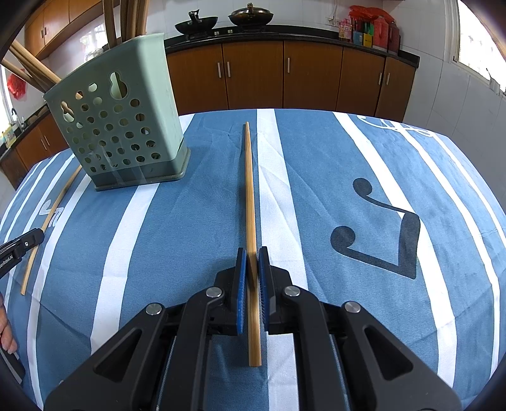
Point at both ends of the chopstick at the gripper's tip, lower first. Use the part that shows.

256,366 and 247,121

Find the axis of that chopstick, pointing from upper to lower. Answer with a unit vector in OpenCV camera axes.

(0.04, 0.76, -0.65)

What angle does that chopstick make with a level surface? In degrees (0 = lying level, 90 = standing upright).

0°

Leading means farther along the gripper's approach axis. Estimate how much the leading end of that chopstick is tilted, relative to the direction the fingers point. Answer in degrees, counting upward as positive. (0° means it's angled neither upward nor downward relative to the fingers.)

35

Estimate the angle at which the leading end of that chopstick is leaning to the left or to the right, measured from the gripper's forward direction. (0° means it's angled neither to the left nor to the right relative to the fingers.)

left by 3°

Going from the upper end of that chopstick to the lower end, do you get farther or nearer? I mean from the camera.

nearer

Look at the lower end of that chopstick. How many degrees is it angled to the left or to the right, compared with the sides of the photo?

right by 2°

